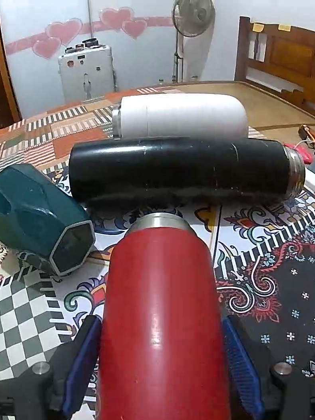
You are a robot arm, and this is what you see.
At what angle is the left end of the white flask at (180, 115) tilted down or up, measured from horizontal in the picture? 0 degrees
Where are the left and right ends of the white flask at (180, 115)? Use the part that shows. (112, 119) and (248, 118)
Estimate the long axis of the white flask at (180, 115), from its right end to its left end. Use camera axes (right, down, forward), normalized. (-1.00, 0.05, 0.00)
